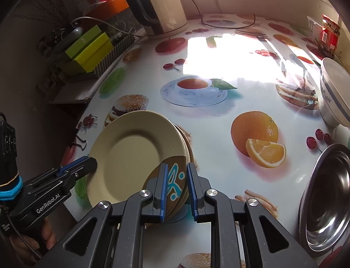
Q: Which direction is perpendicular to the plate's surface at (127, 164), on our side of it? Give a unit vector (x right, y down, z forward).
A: (-0.34, -0.35, -0.87)
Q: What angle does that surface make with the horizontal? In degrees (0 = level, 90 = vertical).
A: 4°
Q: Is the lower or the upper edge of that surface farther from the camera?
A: upper
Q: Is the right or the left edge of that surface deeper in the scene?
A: left
